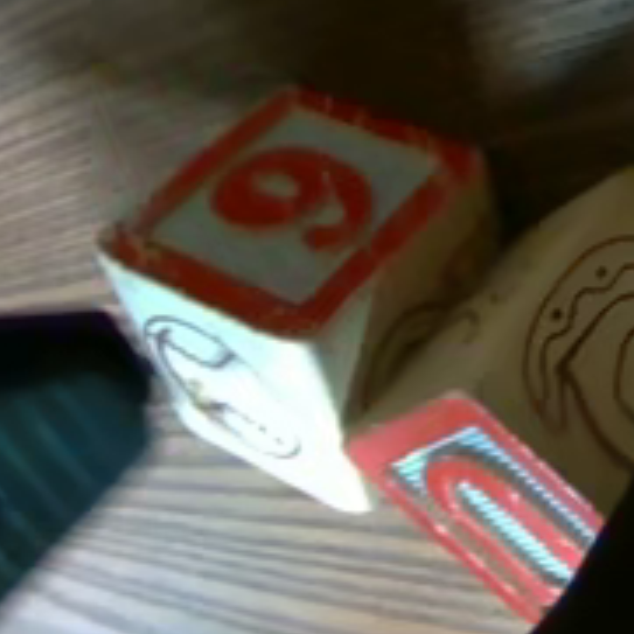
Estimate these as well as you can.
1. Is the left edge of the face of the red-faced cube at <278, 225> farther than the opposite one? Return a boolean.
True
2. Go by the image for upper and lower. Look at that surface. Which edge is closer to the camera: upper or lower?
Lower.
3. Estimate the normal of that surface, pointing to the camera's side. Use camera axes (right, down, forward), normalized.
(-0.27, -0.58, -0.76)
